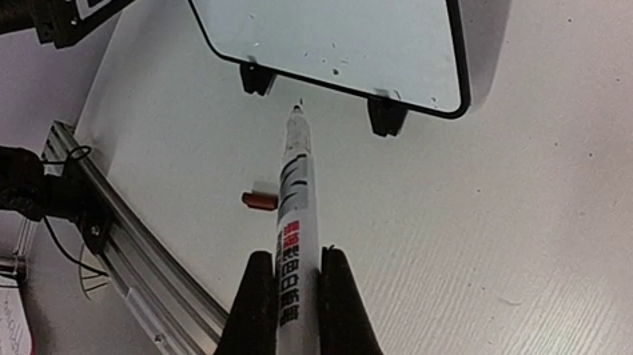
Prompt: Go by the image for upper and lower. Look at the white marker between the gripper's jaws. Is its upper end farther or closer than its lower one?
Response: farther

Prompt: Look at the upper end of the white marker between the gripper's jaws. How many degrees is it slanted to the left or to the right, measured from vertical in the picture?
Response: 1 degree to the right

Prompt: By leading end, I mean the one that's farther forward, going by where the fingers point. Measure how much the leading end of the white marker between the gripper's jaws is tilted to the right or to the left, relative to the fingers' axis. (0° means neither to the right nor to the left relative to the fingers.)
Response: 1 degree to the right

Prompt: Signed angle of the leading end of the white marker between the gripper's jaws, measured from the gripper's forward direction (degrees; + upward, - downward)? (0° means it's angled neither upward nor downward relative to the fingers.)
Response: -8

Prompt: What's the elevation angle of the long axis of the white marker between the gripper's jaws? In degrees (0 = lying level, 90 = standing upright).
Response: 33 degrees

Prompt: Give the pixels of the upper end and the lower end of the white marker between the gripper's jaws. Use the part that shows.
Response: x=301, y=106 and x=295, y=354

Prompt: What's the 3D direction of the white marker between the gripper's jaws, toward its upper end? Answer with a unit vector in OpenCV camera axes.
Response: [-0.02, -0.59, 0.81]

